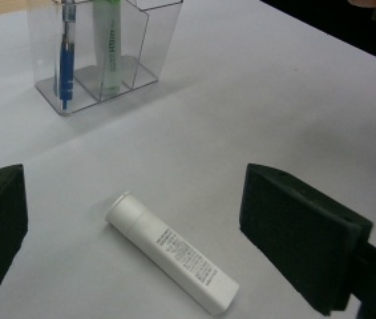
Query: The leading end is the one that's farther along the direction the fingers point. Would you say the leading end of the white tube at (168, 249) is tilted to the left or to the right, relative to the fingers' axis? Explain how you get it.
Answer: Ends: left (114, 201); right (230, 305)
Axis, right to left (right, down, forward): (-0.79, -0.61, 0.12)
Fingers: (-0.24, -0.30, 0.92)
Result: To the left.
